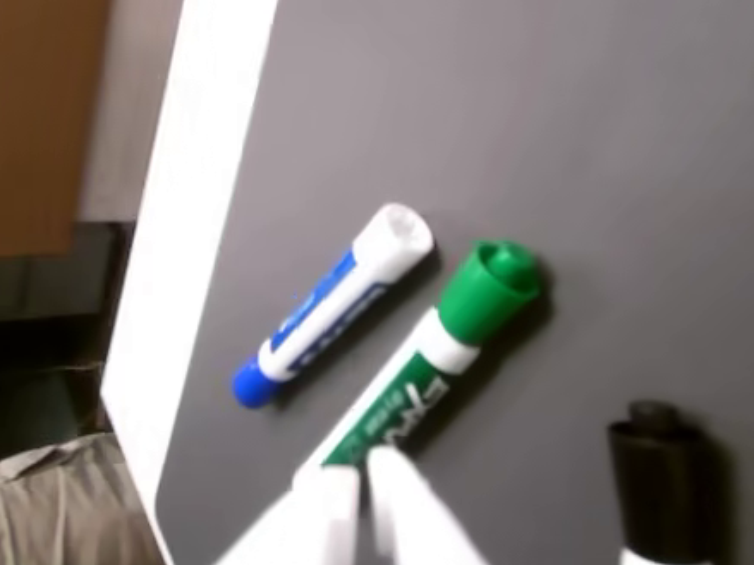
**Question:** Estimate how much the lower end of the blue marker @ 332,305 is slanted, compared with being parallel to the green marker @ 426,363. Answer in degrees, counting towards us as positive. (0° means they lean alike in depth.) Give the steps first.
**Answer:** Ends: lower 240,401; upper 419,216
Axis, upper to lower (right, down, forward): (-0.54, 0.53, 0.65)
Other ends: lower 321,484; upper 526,249
Other axis, upper to lower: (-0.49, 0.66, 0.57)
Result: -6

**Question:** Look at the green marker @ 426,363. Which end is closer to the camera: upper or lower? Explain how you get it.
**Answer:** Ends: lower 321,484; upper 526,249
Axis, upper to lower (right, down, forward): (-0.49, 0.66, 0.57)
Result: upper

